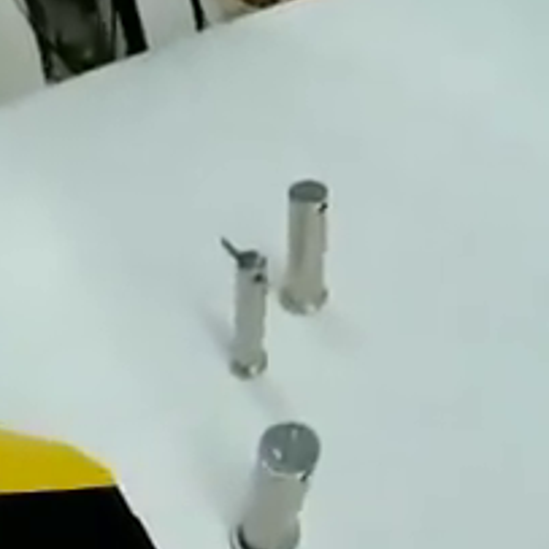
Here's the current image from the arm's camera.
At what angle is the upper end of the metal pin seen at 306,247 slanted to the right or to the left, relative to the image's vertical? right by 3 degrees
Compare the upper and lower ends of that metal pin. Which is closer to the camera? upper
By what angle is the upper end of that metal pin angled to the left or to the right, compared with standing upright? 0 degrees
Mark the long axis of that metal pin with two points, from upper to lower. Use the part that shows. 308,182 and 301,312
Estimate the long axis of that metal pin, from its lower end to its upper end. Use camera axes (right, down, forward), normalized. [0.01, -0.75, -0.66]
